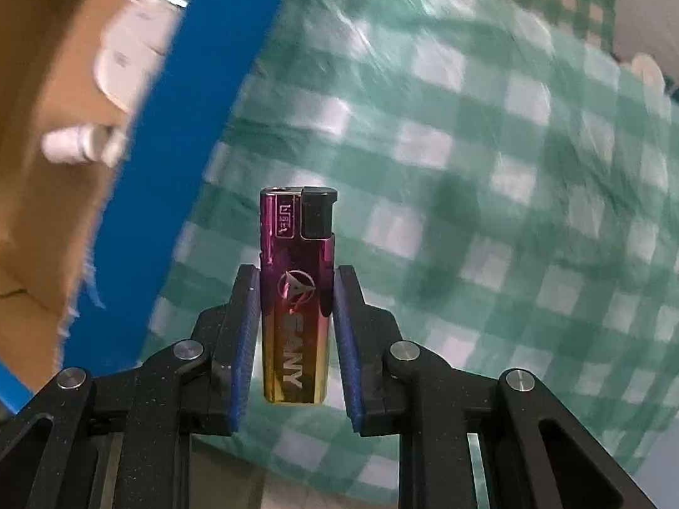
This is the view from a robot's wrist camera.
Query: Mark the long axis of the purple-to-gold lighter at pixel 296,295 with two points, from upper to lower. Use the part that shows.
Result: 297,186 and 295,403
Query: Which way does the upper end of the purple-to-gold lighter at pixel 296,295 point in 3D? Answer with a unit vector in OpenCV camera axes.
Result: (0.02, -0.98, -0.21)
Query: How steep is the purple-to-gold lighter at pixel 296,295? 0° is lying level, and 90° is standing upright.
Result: 4 degrees
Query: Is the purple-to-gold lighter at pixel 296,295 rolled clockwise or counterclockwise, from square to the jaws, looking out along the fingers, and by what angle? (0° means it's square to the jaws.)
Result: 0 degrees
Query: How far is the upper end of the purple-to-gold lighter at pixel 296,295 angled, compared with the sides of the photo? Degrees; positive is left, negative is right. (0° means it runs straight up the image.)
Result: 0
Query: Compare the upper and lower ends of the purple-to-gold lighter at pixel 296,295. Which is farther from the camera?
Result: lower
